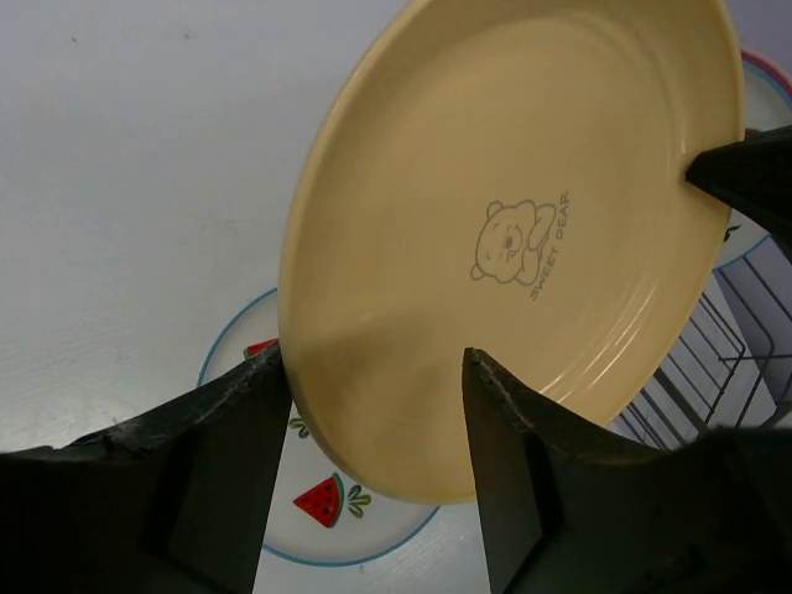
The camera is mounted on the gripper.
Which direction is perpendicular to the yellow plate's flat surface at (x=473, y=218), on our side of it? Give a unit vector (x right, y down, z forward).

[0.52, 0.29, -0.81]

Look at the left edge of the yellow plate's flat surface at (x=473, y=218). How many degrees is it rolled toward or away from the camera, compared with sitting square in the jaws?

Toward by 32°.

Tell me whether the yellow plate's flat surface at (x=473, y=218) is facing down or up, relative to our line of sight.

Down.

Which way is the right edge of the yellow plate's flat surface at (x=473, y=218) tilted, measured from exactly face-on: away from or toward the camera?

Away.

